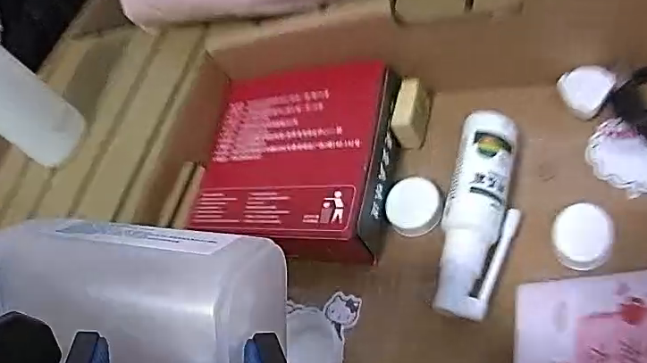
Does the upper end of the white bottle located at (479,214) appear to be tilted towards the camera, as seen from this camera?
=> Nope.
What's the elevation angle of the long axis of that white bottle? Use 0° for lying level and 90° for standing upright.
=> 12°.
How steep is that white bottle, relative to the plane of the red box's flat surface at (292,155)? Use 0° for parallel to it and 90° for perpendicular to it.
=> 11°.
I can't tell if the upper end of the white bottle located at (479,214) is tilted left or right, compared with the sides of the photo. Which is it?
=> Right.
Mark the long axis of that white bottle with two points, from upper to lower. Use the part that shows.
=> (490,110) and (460,318)
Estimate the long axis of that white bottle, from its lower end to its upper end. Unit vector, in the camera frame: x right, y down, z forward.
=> x=0.20, y=-0.95, z=0.25
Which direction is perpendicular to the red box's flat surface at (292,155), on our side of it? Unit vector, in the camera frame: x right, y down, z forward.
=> x=-0.42, y=-0.49, z=-0.76
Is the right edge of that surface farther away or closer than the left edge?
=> Closer.
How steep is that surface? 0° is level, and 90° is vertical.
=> 0°.
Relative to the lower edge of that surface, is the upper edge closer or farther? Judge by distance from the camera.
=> Farther.
